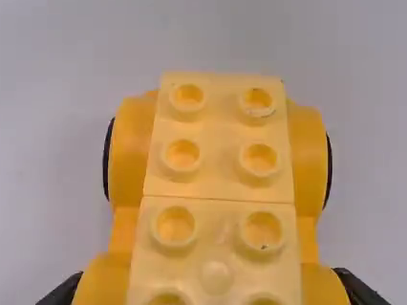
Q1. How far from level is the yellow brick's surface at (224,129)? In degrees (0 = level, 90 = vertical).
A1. 7°.

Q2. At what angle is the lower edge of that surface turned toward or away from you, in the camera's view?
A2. Toward by 32°.

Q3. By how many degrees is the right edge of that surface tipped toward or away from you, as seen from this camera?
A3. Away by 6°.

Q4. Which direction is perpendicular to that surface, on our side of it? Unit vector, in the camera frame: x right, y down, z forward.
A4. [0.04, -0.48, -0.88]

